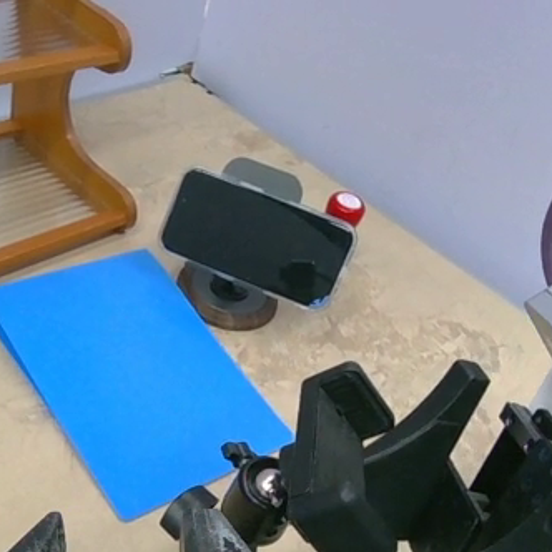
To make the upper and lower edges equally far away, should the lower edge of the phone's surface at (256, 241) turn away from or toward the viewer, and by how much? turn it 2 deg toward the viewer
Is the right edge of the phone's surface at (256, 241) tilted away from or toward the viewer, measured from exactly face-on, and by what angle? 3 deg toward
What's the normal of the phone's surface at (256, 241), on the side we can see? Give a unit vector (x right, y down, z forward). (-0.03, 0.07, -1.00)
